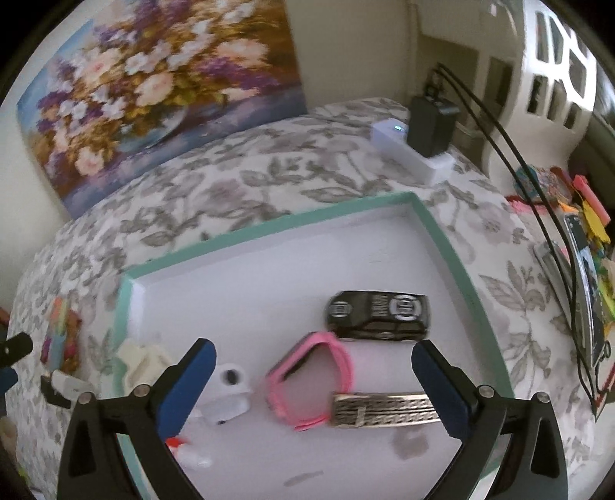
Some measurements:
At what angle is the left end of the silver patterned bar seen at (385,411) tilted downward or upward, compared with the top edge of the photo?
0 deg

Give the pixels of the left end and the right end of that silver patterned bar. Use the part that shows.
(331,408) and (440,409)

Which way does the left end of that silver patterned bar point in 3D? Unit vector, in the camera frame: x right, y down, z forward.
x=-0.99, y=-0.17, z=0.02

